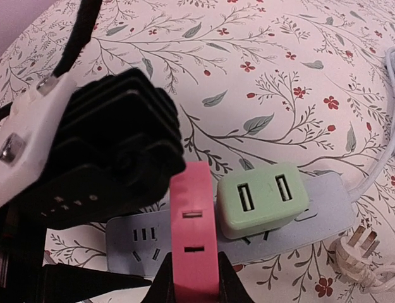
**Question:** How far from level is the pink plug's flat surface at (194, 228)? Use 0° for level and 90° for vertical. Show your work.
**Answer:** Normal (right, down, forward): (-0.02, -0.42, -0.91)
Up: (-0.09, -0.34, -0.94)
Result: 7 deg.

